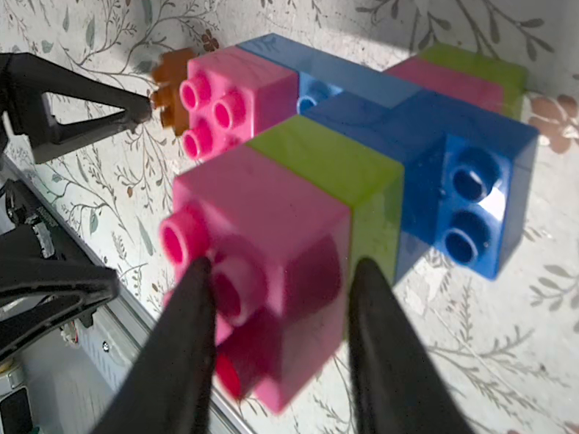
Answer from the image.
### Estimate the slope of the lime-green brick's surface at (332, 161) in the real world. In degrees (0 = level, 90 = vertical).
89°.

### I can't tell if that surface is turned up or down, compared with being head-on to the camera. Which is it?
Up.

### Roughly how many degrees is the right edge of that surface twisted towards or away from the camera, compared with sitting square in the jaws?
Away from the camera by 1°.

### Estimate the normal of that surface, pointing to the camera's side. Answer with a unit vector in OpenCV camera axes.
[0.03, -0.79, -0.61]

